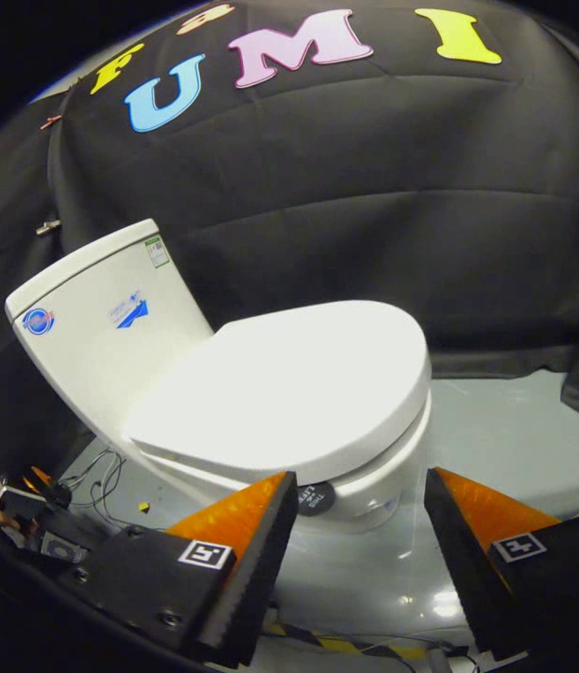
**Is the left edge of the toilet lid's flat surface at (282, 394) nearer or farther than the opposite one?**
farther

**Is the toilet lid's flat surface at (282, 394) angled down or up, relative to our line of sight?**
up

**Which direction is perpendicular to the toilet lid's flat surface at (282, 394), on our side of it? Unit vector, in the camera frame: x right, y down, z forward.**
[-0.47, -0.75, -0.46]

